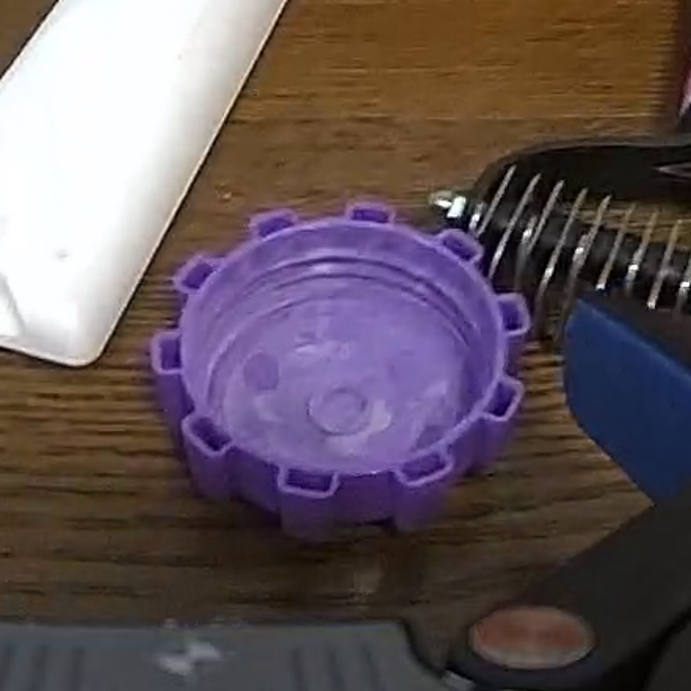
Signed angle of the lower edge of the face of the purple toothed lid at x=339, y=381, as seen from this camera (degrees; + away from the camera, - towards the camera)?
-22
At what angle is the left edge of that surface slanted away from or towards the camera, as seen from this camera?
2 degrees towards the camera
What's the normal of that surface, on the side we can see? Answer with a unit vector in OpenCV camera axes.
(0.04, -0.41, -0.91)
